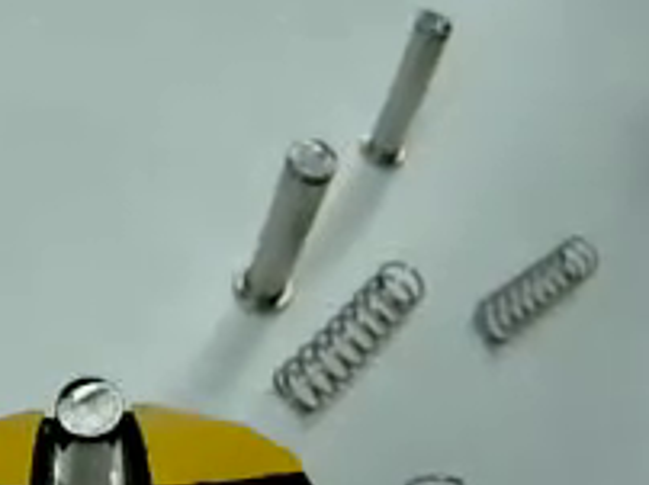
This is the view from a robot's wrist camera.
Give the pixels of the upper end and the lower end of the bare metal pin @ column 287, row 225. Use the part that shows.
column 318, row 139 and column 254, row 310
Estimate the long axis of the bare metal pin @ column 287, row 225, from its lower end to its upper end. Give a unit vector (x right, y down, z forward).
x=0.26, y=-0.57, z=-0.78
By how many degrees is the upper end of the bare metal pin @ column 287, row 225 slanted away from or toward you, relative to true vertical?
0 deg
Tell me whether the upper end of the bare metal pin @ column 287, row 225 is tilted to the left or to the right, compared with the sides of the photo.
right
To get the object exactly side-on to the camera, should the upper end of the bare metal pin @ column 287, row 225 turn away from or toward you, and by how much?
turn it away from me by 52 deg
